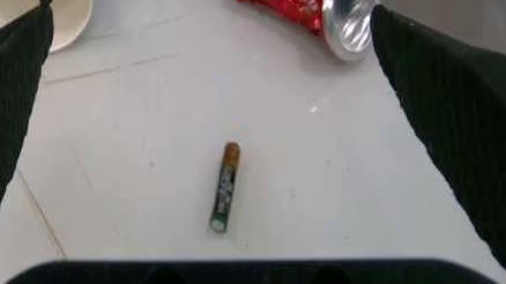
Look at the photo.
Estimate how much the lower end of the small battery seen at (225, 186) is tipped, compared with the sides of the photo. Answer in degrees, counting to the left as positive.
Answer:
11
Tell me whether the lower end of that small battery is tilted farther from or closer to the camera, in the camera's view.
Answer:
Closer to the camera.
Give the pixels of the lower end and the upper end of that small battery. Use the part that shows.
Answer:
(217, 232) and (234, 142)
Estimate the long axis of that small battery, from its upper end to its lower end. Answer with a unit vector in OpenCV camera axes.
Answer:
[-0.17, 0.77, -0.61]
